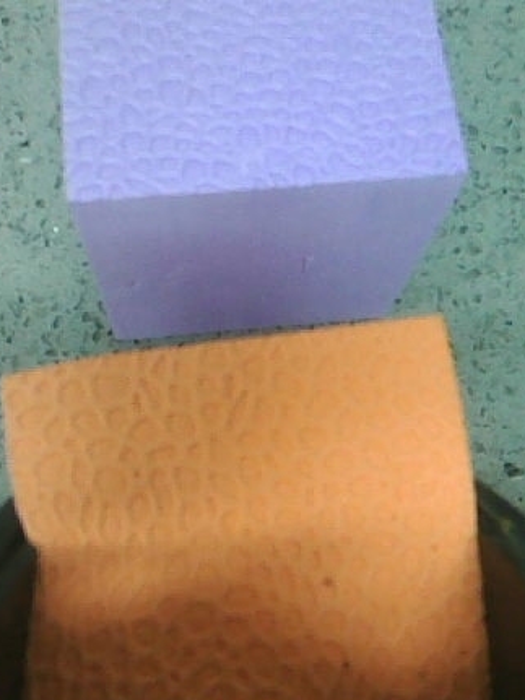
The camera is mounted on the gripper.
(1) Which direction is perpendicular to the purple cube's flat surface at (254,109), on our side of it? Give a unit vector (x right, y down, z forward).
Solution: [0.04, -0.33, -0.94]
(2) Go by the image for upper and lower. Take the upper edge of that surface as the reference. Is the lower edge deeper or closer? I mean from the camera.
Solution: closer
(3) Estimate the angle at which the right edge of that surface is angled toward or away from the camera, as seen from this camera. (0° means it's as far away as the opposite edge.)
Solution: 2 degrees away
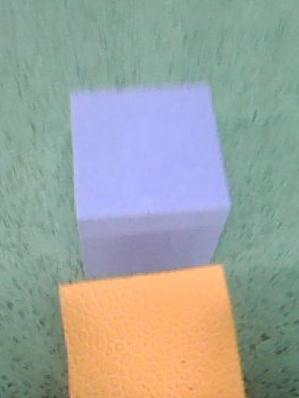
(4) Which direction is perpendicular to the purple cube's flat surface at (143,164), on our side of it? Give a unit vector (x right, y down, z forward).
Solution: [0.03, -0.45, -0.89]
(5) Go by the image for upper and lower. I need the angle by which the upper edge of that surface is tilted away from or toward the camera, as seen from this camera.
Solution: 30 degrees away
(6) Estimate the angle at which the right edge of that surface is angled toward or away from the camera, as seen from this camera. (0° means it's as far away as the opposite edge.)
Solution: 1 degree away
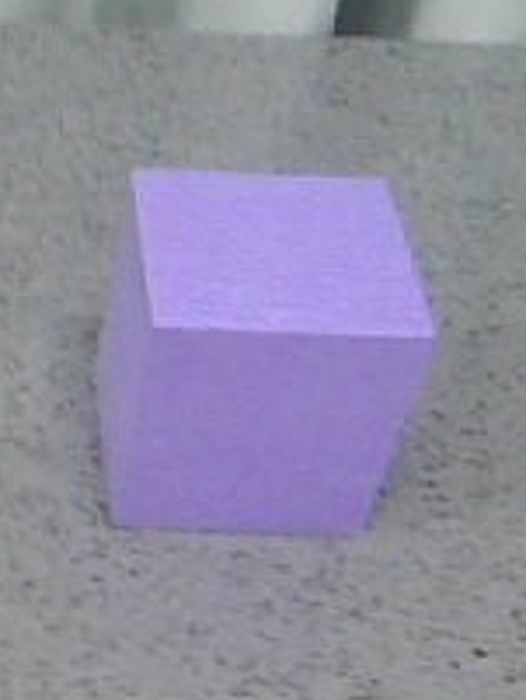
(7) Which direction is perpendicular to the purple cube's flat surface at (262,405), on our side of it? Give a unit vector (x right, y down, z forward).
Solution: [0.15, 0.61, -0.78]
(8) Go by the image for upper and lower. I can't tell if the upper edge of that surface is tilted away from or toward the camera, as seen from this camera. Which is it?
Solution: toward
